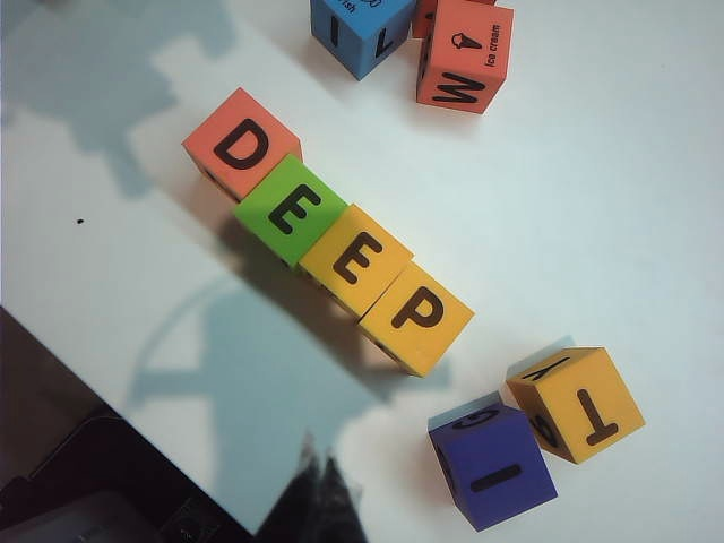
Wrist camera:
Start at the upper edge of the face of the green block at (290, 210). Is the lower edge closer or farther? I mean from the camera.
closer
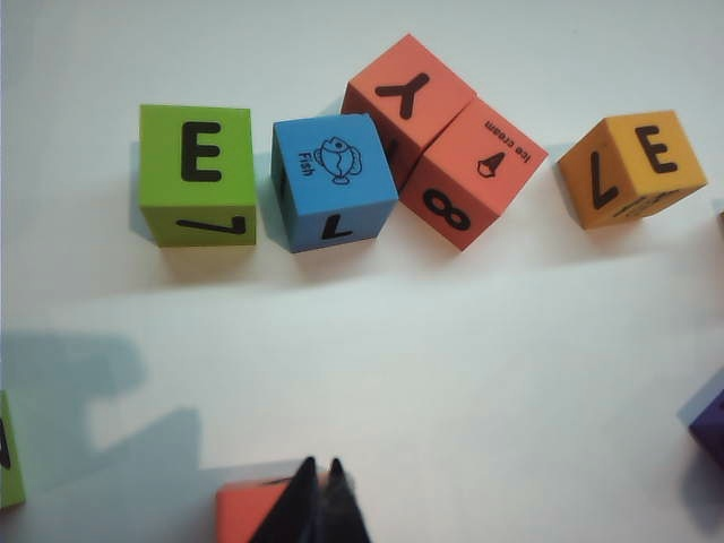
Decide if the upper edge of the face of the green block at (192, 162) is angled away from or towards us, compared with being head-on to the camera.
away
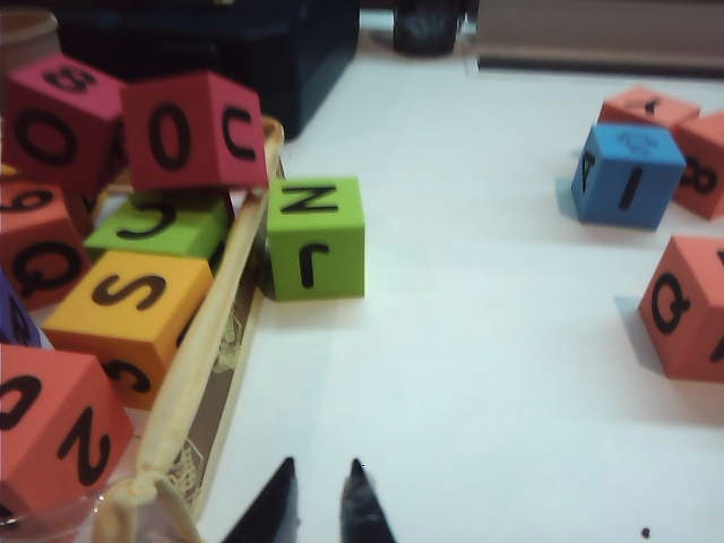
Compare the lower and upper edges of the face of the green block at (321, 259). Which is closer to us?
upper
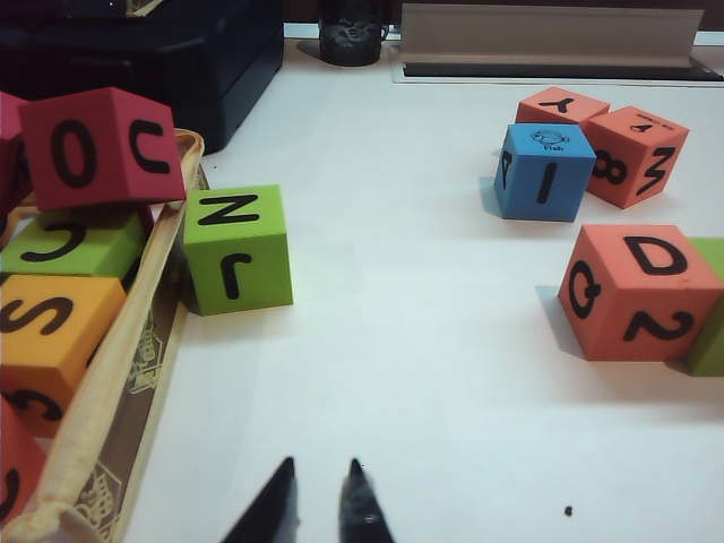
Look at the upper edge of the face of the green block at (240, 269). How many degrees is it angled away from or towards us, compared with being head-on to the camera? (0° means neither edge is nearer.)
towards by 39 deg
